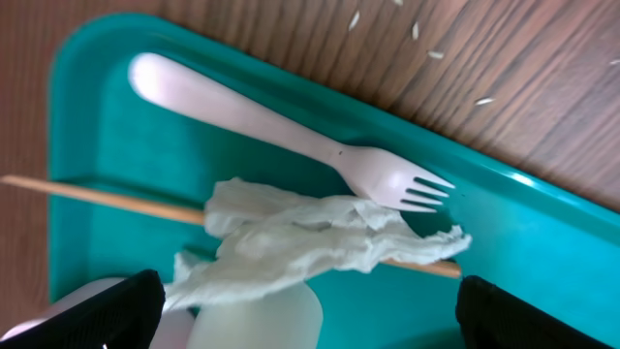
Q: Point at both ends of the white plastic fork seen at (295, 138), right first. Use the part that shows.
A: (445, 204) and (129, 66)
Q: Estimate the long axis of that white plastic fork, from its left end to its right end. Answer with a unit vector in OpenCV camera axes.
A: (0.92, 0.40, 0.01)
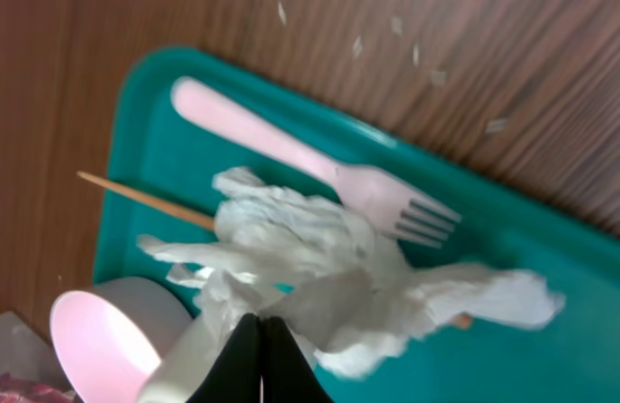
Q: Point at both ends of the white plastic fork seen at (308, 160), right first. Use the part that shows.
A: (450, 234) and (171, 90)
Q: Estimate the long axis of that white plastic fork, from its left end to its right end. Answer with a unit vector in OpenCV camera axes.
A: (0.85, 0.48, -0.22)
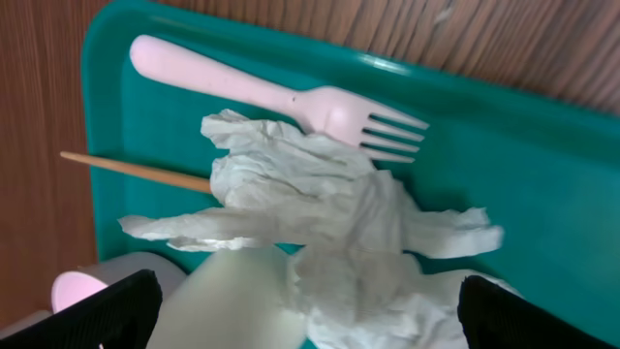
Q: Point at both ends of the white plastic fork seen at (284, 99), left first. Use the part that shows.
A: (129, 51) and (421, 142)
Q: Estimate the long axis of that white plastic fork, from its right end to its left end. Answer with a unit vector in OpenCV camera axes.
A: (-0.87, -0.35, 0.34)
